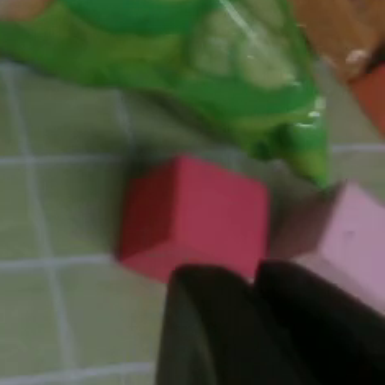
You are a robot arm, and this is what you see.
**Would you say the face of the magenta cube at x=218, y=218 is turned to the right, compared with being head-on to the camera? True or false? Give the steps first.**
Normal (right, down, forward): [0.58, -0.26, -0.77]
Result: true

